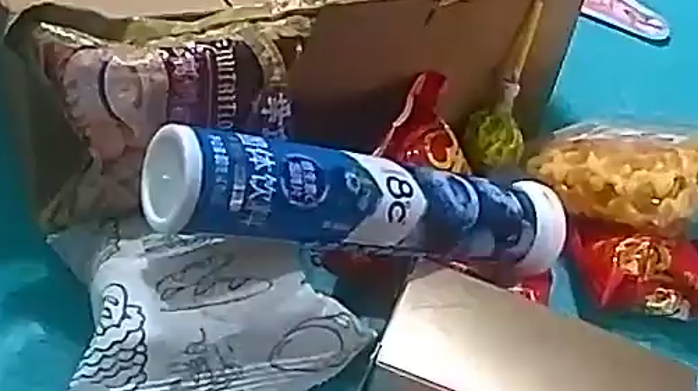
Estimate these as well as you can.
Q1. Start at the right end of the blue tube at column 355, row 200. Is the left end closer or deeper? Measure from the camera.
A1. Closer

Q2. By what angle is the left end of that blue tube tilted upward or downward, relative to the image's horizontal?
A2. 8° up

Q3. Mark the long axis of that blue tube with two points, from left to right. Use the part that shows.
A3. column 143, row 173 and column 565, row 234

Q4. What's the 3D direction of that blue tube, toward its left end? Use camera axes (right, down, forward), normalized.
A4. [-0.78, -0.11, -0.61]

